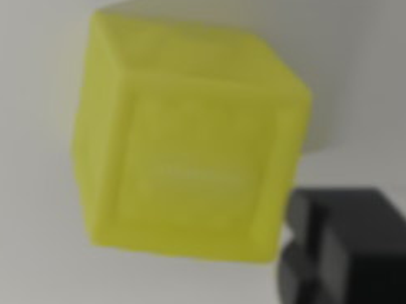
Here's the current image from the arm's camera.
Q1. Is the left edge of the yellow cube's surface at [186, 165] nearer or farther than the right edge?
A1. nearer

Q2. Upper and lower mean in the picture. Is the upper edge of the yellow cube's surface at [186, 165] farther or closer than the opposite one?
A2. closer

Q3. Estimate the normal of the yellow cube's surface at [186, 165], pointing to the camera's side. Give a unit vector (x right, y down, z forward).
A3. x=0.21, y=0.45, z=-0.86

